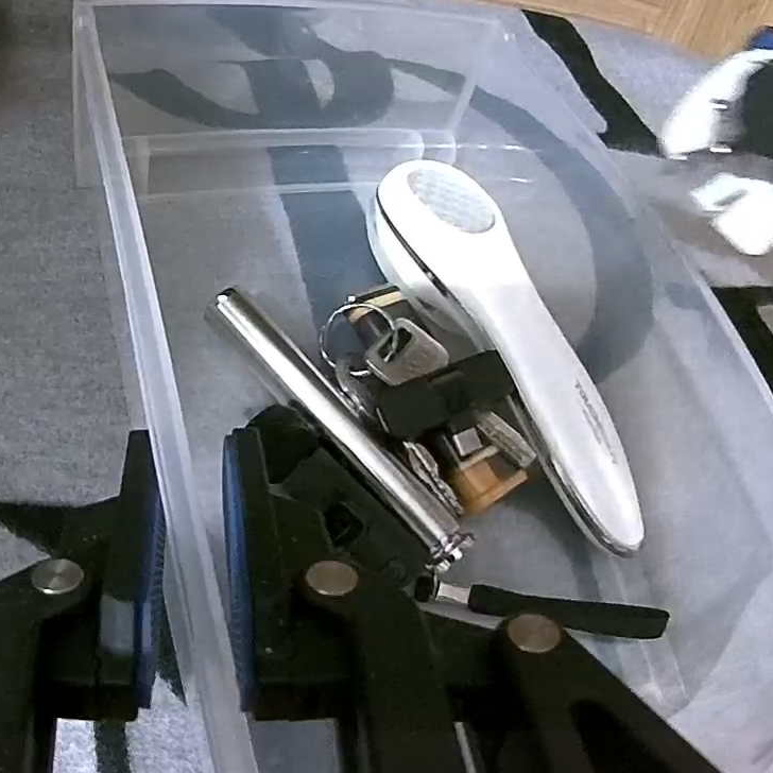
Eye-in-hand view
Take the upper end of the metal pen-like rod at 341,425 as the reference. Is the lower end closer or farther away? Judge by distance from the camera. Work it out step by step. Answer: Ends: lower 461,555; upper 218,294
Axis, upper to lower (right, down, forward): (0.69, 0.70, -0.17)
Result: Closer
